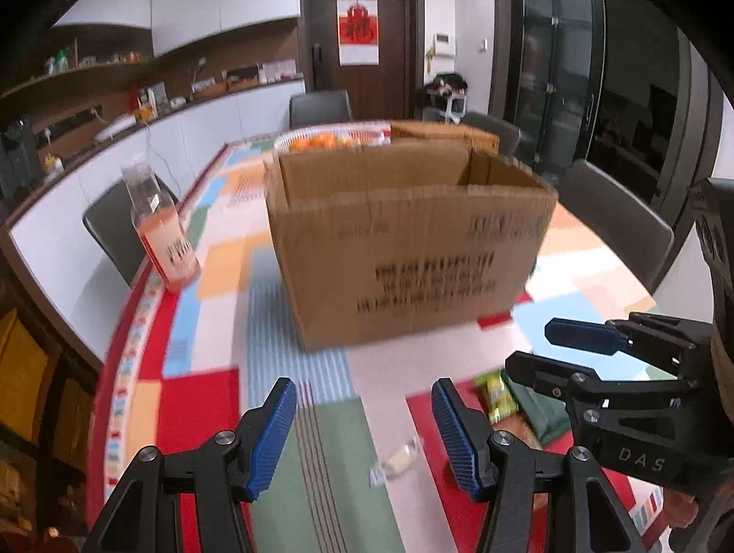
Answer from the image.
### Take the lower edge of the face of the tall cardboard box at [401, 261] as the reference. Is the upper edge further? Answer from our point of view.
No

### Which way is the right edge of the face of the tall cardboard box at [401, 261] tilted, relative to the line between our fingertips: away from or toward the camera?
Away

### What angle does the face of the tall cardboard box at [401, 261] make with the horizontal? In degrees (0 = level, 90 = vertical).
89°

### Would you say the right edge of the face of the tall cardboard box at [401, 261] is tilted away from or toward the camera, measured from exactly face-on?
Away

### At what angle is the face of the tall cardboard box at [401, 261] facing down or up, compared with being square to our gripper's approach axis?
Down by 32°

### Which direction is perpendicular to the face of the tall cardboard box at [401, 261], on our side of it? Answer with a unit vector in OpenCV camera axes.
[0.21, 0.64, -0.74]

